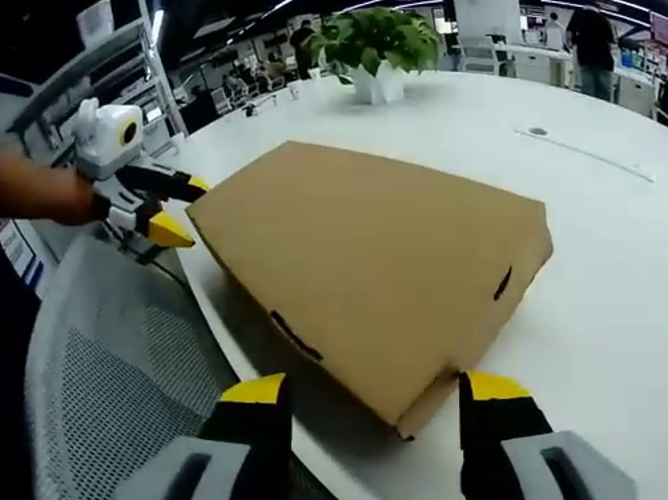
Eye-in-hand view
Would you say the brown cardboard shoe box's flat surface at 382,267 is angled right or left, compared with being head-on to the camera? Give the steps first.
Normal (right, down, forward): x=-0.31, y=-0.69, z=-0.66
Result: left
